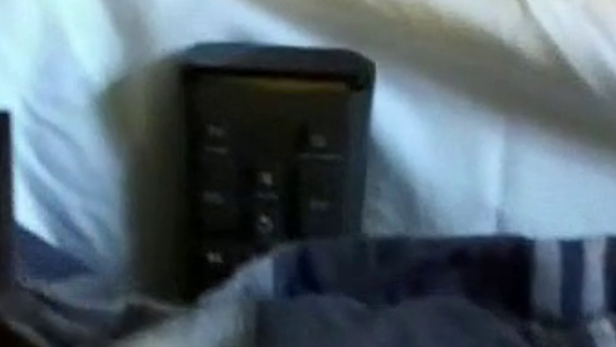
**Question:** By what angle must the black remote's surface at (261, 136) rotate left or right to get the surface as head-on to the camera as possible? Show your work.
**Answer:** Normal (right, down, forward): (-0.07, 0.28, -0.96)
Result: Turn it right by 6 deg.

